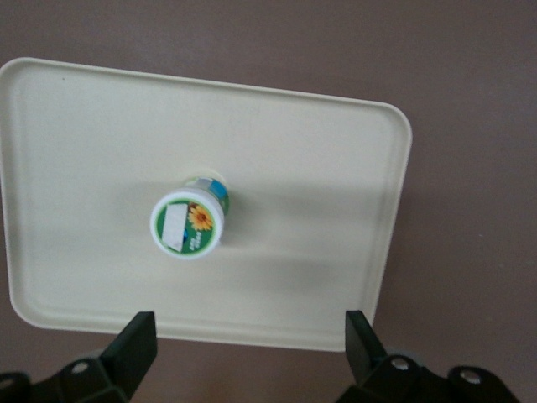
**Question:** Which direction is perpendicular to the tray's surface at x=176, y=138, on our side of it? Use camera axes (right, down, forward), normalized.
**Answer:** [0.03, 0.23, -0.97]

